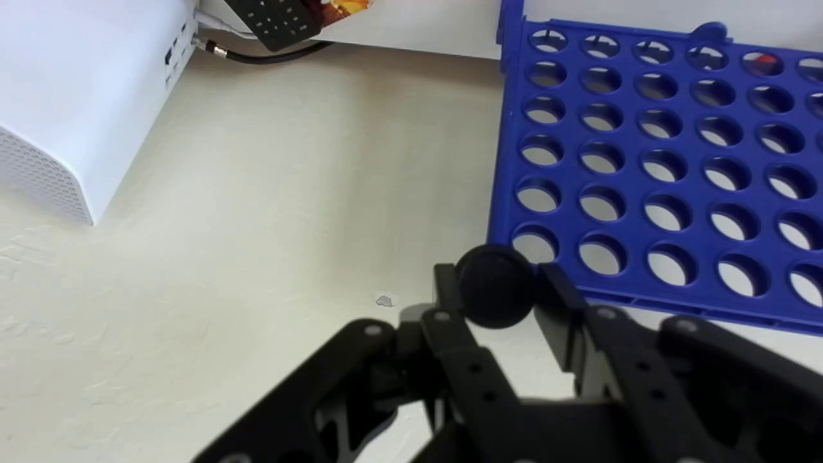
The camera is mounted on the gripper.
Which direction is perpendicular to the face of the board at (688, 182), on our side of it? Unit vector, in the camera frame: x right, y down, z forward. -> x=-0.03, y=-0.44, z=-0.90
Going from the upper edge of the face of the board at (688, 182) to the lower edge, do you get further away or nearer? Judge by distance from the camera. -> nearer
